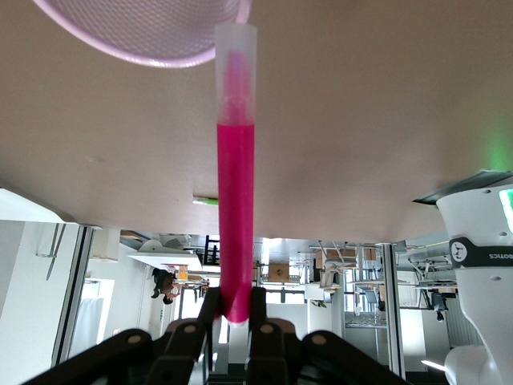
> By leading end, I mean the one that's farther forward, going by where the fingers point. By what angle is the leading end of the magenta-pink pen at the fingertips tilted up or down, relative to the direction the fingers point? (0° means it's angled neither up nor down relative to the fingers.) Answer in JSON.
{"direction": "down", "degrees": 72}
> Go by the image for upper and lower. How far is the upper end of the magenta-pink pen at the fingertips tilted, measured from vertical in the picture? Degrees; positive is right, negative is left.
0
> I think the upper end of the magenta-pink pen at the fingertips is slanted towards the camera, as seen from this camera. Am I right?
yes
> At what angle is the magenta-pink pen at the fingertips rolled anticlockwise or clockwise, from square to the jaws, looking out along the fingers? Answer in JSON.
{"direction": "clockwise", "degrees": 3}
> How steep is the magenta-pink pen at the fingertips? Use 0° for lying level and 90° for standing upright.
48°
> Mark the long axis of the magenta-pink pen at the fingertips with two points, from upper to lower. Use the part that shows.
<236, 23> and <235, 324>
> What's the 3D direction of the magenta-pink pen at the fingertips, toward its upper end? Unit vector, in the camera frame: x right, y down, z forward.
x=0.03, y=-0.91, z=-0.41
